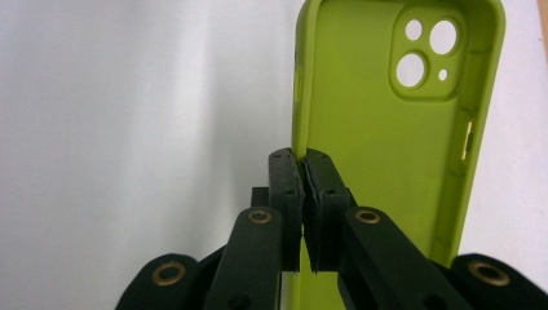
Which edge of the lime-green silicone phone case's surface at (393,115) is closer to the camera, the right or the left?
Left

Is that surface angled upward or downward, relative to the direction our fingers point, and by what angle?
3° up

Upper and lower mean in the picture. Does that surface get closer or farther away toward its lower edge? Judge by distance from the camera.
Farther away

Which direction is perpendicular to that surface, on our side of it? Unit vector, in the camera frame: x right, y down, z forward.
x=0.08, y=0.26, z=-0.96

